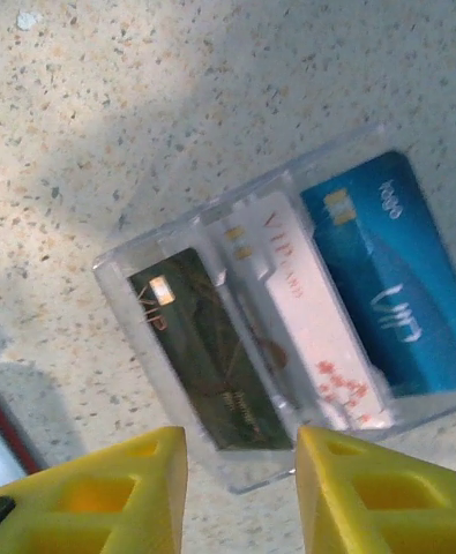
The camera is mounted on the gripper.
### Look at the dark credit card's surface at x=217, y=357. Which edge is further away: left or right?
Left.

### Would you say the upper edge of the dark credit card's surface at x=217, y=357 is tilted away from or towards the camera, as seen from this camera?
Towards.

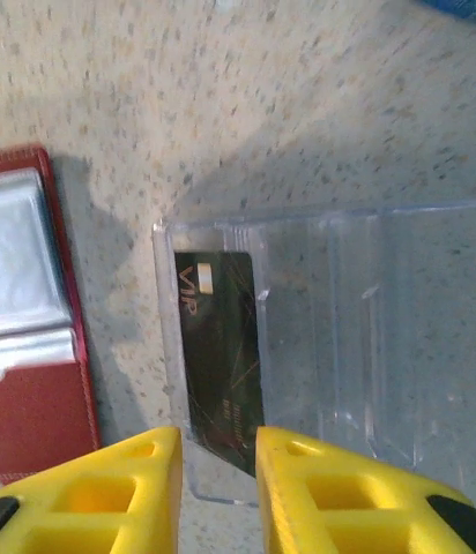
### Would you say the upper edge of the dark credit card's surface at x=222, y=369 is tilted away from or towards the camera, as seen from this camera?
Towards.

